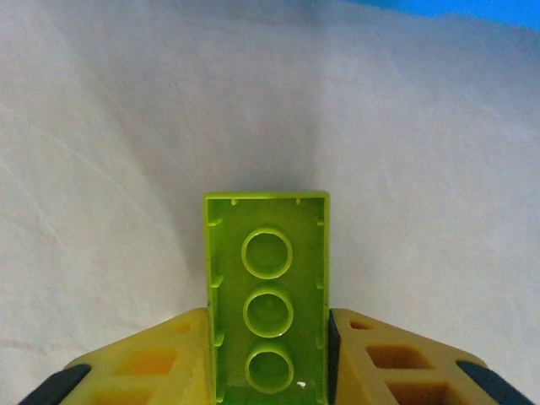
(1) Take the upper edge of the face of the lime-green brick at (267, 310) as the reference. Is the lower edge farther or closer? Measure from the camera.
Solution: Farther.
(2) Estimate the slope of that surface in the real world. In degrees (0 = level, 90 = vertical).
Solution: 5 degrees.
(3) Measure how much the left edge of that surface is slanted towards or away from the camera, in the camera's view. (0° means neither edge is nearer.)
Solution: 7 degrees away.
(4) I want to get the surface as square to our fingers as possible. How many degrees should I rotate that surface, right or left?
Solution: Turn it 7 degrees right.
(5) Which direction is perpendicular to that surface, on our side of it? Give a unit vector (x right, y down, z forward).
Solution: [-0.11, 0.10, -0.99]
